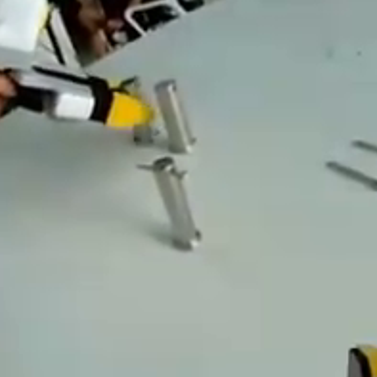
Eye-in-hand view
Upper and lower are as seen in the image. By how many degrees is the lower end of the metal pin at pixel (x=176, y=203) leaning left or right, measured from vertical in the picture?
Right by 16°
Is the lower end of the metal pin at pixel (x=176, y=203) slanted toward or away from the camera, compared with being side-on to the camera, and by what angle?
Away by 37°
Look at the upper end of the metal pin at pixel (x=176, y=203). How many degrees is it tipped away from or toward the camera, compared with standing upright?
Toward by 2°
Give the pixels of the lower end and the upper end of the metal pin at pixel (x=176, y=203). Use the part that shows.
(x=189, y=249) and (x=162, y=157)
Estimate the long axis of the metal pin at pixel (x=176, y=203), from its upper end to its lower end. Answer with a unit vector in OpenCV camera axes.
[0.21, 0.79, 0.58]
